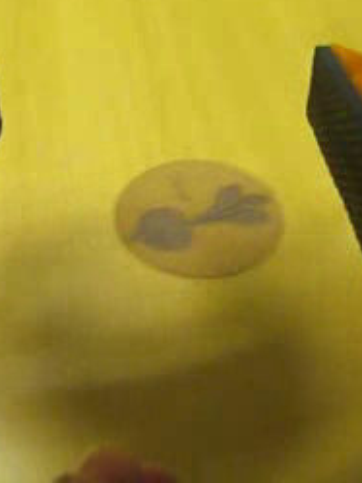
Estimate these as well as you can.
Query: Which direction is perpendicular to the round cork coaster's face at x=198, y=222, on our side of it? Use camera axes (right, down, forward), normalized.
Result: [0.22, -0.32, -0.92]
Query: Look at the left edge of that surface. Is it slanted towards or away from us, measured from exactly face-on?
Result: Towards.
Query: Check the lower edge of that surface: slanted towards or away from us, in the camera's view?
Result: Towards.
